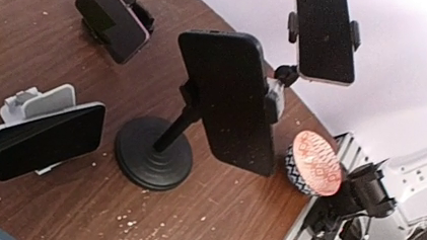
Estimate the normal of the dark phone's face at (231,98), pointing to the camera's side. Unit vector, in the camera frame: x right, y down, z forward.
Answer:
[-0.50, 0.62, -0.60]
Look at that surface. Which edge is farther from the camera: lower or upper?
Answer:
Lower.
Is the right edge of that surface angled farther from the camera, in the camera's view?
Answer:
No.
